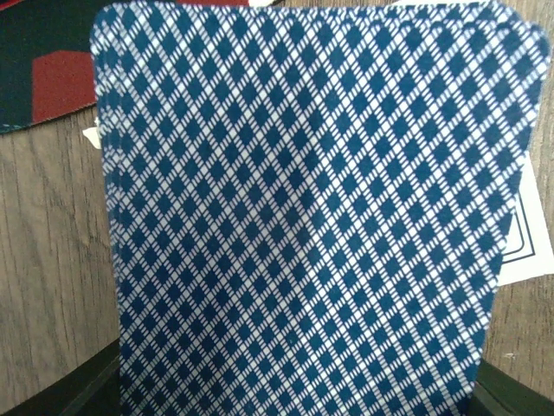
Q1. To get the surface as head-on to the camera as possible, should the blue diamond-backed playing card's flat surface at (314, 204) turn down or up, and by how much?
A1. turn it 11 deg up

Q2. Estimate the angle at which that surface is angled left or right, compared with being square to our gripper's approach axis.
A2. 4 deg left

